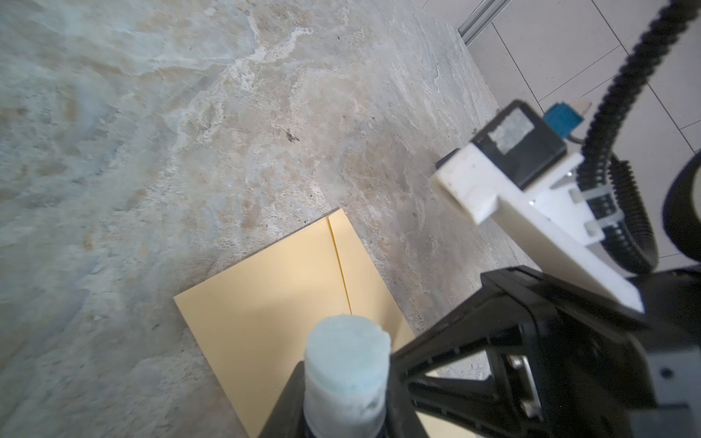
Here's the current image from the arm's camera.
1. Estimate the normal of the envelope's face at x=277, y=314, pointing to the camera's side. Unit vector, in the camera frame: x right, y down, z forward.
[0.55, -0.40, -0.74]
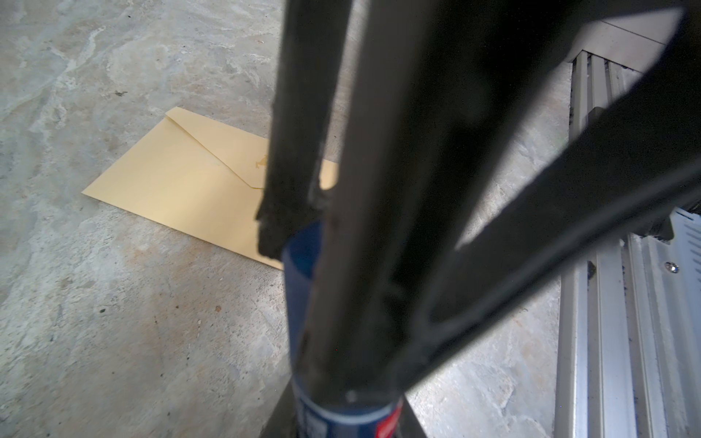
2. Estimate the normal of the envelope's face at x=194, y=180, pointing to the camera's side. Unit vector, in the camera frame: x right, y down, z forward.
[0.20, -0.54, -0.82]
